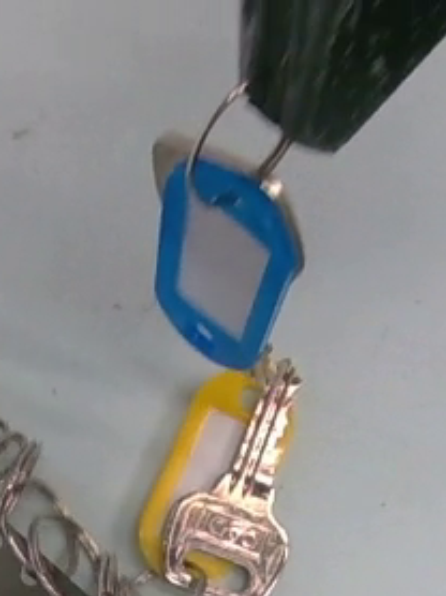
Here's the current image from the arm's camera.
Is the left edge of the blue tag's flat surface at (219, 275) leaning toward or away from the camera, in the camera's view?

away

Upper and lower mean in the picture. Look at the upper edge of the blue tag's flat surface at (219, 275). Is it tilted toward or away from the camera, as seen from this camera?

toward

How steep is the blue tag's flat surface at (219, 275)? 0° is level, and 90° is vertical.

85 deg

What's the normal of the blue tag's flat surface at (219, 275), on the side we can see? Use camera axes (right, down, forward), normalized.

[-0.57, 0.66, -0.48]

